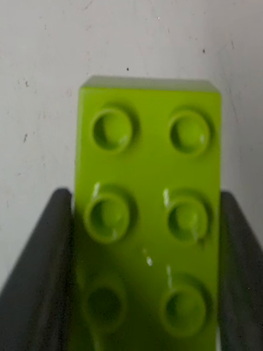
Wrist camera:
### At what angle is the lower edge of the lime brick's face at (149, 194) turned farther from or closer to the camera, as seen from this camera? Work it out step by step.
Normal (right, down, forward): [0.00, 0.28, -0.96]
Result: Farther by 18 degrees.

